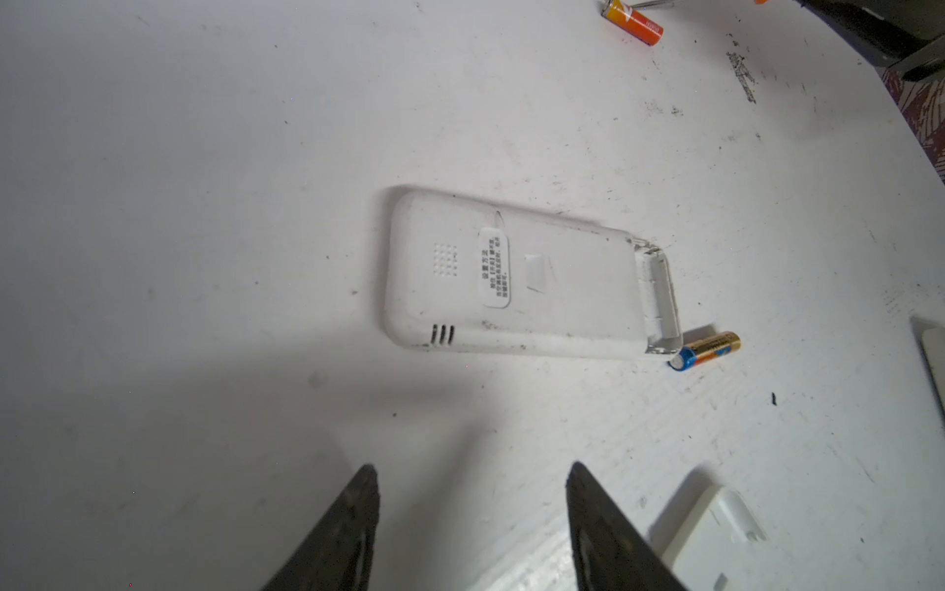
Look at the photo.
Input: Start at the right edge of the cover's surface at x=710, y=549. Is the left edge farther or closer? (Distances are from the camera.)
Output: Closer.
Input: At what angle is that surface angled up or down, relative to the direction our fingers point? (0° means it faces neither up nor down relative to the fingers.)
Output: 38° up.
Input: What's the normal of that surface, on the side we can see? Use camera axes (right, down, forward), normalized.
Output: (0.34, -0.17, -0.92)
